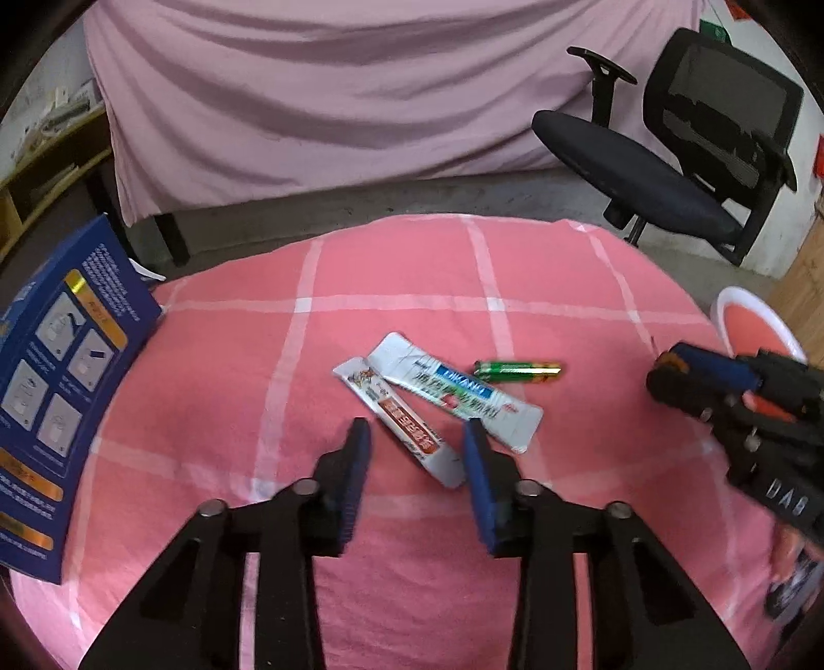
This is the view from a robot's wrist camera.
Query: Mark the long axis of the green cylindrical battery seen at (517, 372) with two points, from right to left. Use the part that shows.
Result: (563, 372) and (471, 372)
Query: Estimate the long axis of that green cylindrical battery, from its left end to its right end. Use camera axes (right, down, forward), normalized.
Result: (1.00, 0.02, 0.00)
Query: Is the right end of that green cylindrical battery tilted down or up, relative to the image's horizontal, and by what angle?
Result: 0°
